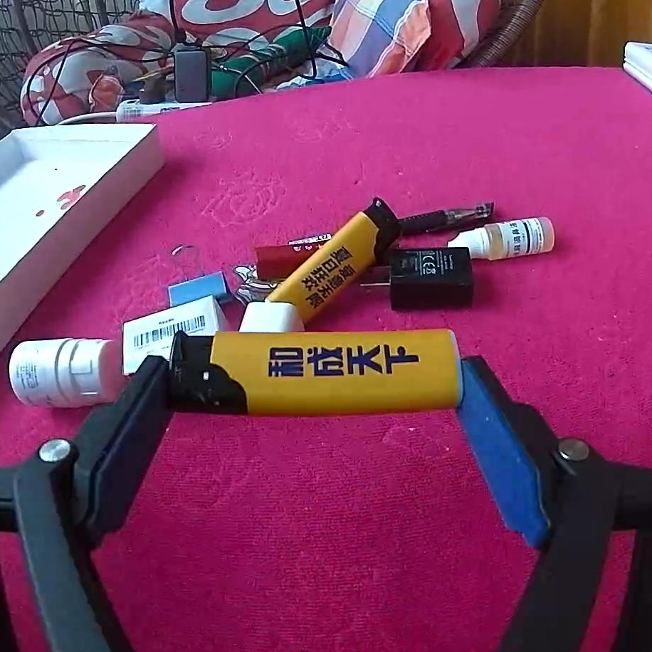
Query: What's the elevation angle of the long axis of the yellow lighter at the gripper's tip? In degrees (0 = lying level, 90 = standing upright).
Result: 9°
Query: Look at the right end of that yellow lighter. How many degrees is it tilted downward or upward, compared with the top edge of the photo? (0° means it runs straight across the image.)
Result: upward by 1°
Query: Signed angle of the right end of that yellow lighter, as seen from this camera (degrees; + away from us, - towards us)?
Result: 1
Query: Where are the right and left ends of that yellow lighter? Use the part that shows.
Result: column 460, row 368 and column 169, row 372
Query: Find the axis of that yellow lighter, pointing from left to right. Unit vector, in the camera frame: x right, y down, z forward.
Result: [1.00, -0.01, 0.04]
